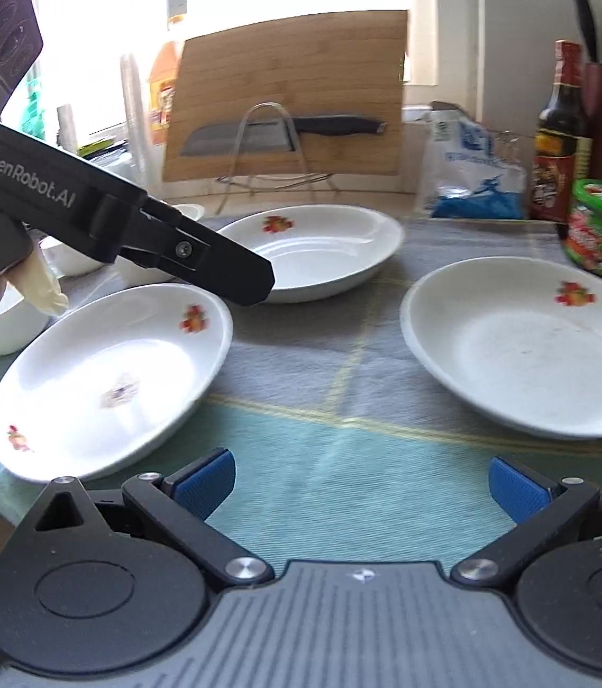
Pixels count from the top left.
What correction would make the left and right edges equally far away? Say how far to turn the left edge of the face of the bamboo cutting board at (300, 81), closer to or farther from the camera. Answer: Turn it closer to the camera by 23 degrees
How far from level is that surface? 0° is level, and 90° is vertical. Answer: 68 degrees
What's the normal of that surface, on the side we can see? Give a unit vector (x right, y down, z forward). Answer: [-0.35, 0.26, -0.90]
